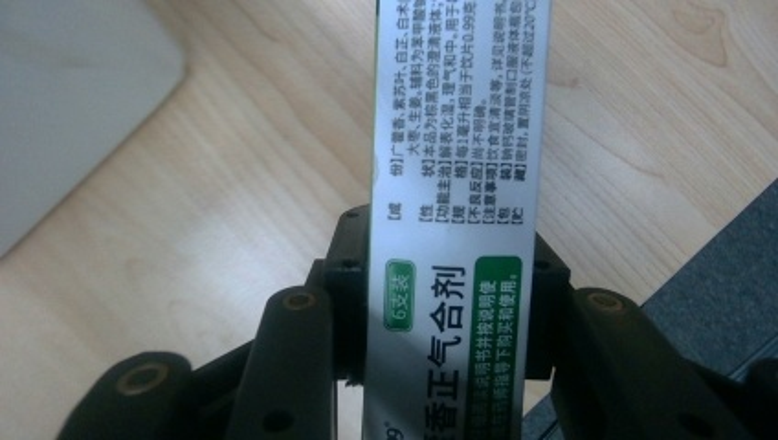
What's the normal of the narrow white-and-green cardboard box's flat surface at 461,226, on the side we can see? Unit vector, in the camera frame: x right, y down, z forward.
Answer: (-0.04, 0.09, -1.00)
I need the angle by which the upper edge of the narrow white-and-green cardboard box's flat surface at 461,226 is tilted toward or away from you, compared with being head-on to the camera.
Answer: 6 degrees toward me
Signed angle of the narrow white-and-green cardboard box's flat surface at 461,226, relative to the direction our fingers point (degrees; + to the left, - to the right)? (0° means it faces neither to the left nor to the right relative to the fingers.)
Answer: 3
